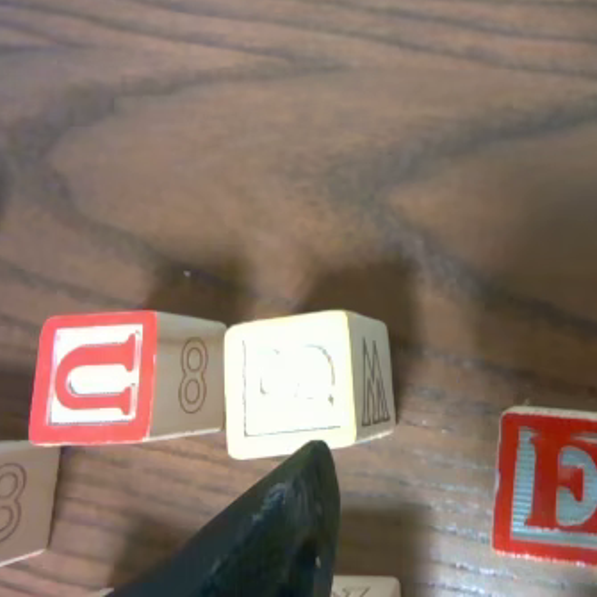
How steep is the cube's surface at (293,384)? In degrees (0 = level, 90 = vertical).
0°

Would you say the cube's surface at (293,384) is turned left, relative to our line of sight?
yes

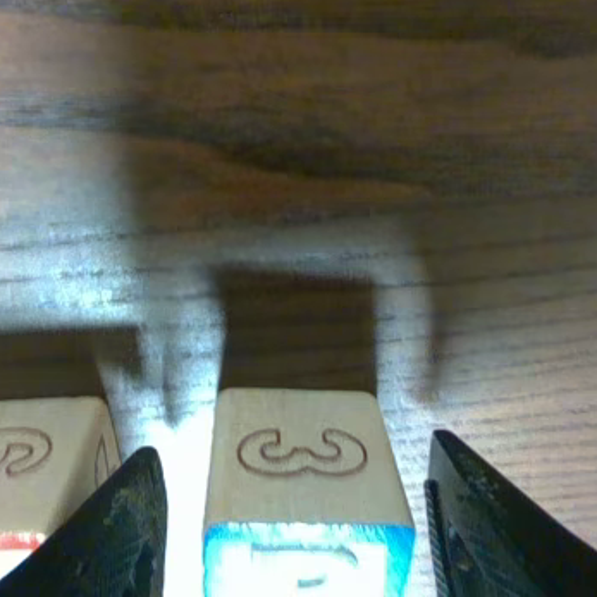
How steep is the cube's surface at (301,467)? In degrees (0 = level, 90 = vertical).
86°

